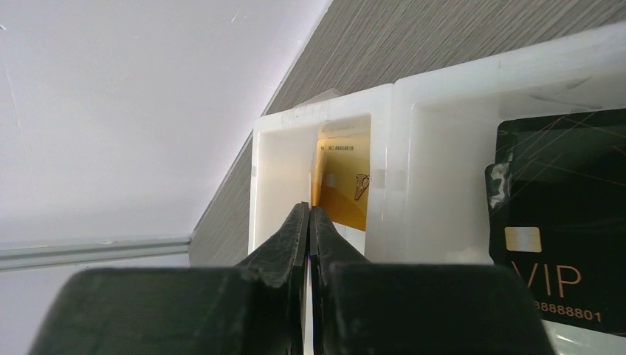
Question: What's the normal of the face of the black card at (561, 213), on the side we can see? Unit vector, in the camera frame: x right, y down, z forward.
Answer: x=-0.83, y=-0.06, z=-0.56

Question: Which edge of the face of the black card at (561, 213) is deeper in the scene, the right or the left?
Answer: the left edge

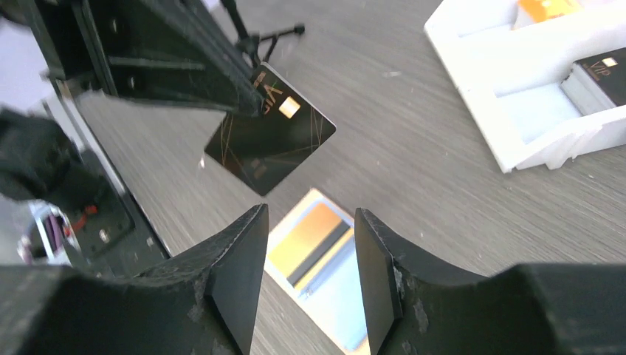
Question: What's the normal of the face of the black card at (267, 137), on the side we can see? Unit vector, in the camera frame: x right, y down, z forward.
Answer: x=-0.23, y=0.48, z=-0.85

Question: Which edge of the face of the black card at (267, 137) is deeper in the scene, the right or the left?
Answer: the left edge

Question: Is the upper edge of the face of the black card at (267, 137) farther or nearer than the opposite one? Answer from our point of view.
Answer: nearer

